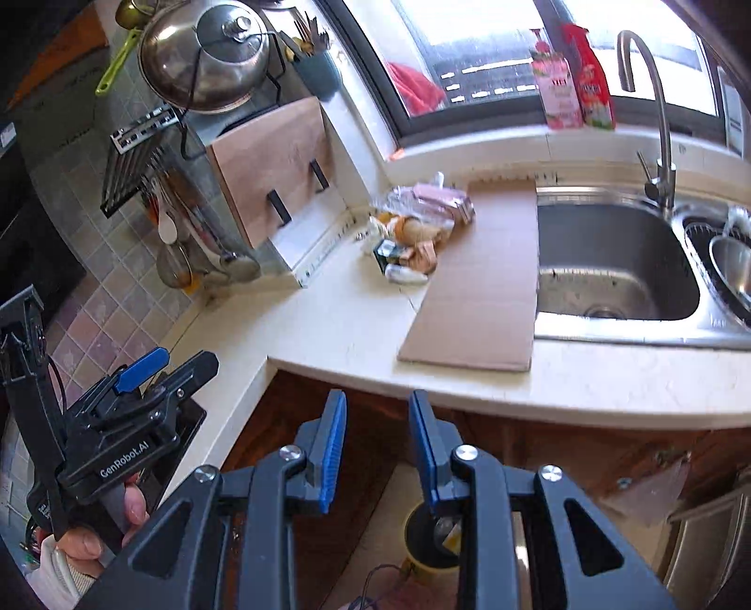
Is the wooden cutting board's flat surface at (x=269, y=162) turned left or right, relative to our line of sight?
Right.
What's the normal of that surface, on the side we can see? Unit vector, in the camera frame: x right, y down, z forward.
(0.90, 0.26, -0.34)
